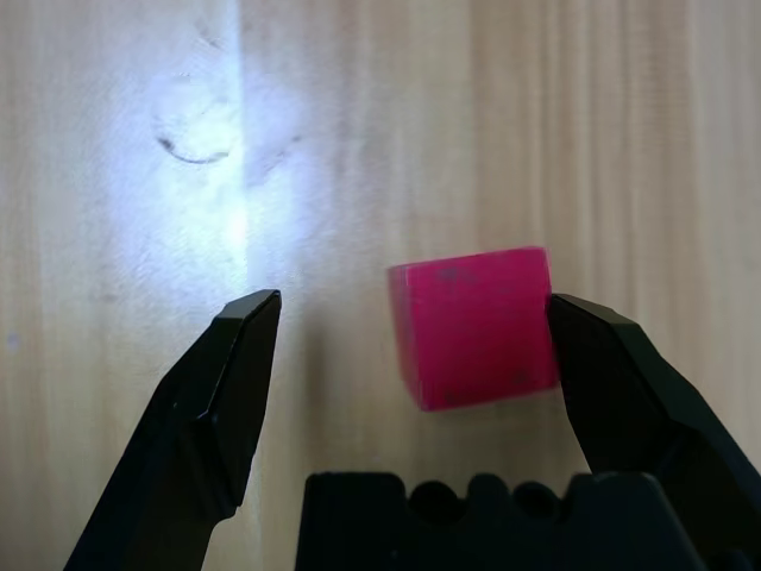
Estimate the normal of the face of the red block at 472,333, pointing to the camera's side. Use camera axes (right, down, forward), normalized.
x=0.14, y=-0.06, z=-0.99
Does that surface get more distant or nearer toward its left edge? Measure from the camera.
nearer
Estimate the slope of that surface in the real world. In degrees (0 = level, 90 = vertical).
4 deg
